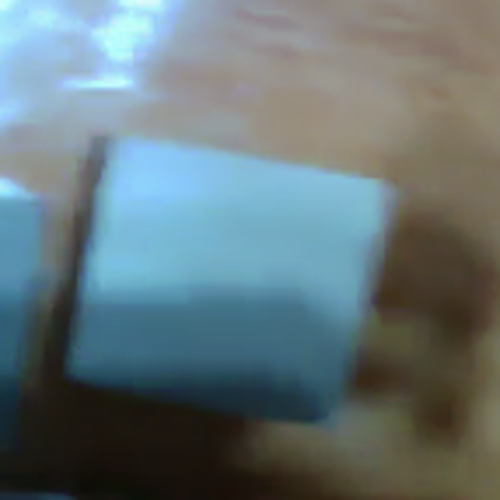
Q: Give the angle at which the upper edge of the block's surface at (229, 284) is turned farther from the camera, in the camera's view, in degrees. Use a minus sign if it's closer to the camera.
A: -6
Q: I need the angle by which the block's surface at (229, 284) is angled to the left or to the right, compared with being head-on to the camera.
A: 10° to the right
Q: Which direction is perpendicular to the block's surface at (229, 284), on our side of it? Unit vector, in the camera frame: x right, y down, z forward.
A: (0.18, 0.09, -0.98)
